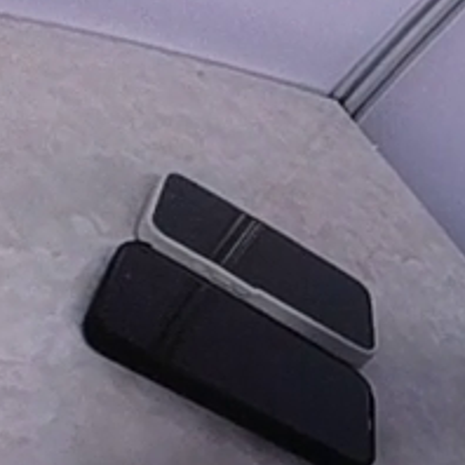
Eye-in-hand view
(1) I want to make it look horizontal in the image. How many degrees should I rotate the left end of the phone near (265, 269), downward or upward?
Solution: Turn it 31 degrees downward
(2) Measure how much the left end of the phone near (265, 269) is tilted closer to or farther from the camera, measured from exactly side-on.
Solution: 14 degrees closer to the camera
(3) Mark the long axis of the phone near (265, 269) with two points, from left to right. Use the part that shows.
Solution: (148, 200) and (382, 338)
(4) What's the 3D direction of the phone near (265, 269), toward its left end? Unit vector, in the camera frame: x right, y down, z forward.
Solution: (-0.84, -0.51, -0.18)
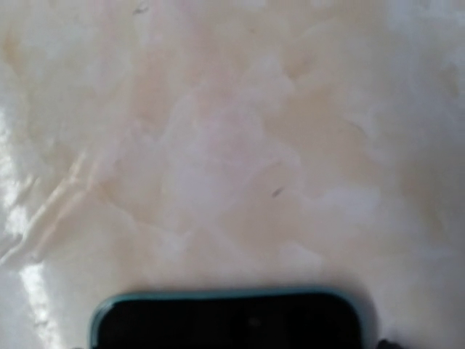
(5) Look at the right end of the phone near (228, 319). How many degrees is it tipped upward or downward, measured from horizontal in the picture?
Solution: 1 degree upward
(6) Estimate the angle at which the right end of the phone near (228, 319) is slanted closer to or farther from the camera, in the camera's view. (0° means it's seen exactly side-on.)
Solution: 2 degrees closer to the camera
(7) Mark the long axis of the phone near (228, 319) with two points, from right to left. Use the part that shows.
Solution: (364, 311) and (91, 317)
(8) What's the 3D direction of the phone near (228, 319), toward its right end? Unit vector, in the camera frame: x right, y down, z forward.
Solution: (1.00, -0.03, -0.01)
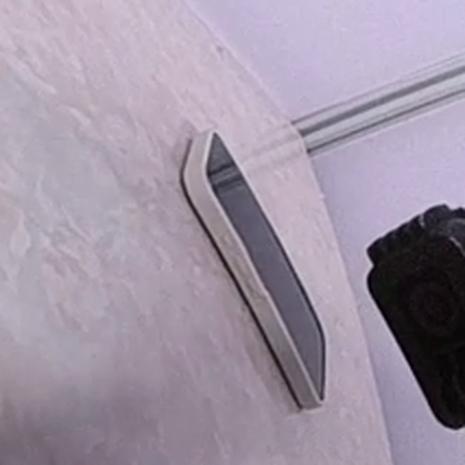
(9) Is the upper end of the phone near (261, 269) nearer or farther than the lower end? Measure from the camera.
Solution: Nearer
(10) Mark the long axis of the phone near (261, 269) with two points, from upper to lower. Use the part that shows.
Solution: (190, 140) and (324, 403)
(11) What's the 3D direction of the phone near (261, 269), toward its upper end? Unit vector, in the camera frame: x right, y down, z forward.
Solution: (-0.44, -0.83, -0.33)
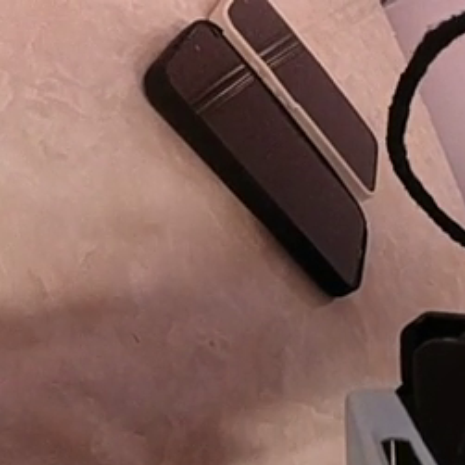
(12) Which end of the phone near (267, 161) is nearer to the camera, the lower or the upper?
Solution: The upper end
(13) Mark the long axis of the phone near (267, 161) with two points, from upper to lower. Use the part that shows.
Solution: (166, 43) and (366, 280)
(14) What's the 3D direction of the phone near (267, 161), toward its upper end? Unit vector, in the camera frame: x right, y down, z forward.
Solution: (-0.65, -0.70, -0.31)
